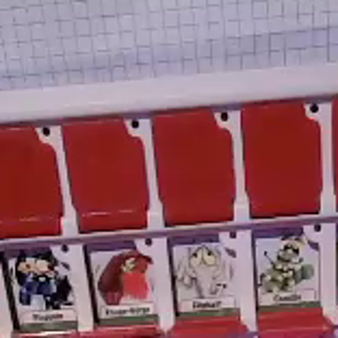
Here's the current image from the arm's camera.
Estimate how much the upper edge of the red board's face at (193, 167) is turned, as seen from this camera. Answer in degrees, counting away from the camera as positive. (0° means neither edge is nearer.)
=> 0
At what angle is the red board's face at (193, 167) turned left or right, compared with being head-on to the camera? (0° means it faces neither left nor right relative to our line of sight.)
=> 3° left
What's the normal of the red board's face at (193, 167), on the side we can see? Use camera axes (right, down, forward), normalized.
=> (-0.09, 0.00, -1.00)
